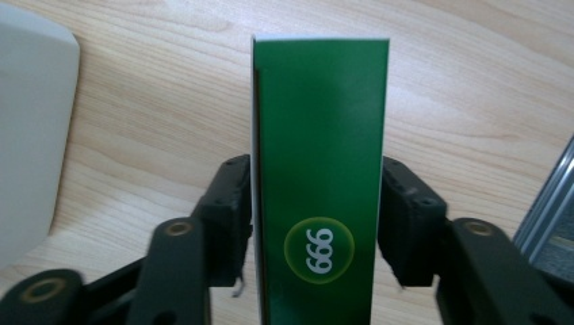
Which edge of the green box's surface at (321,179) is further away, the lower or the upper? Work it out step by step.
Normal (right, down, forward): [0.01, 0.26, -0.96]
Result: the lower edge

